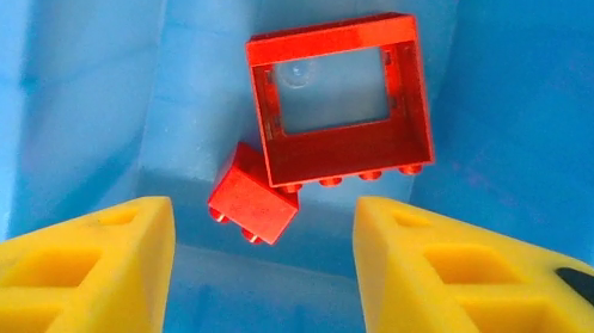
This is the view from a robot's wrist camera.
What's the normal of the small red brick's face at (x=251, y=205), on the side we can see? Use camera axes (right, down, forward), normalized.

(0.02, 0.35, -0.94)

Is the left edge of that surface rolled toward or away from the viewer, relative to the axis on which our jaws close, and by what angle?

away from the viewer by 3 degrees

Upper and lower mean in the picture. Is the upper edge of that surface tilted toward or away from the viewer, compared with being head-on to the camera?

toward the viewer

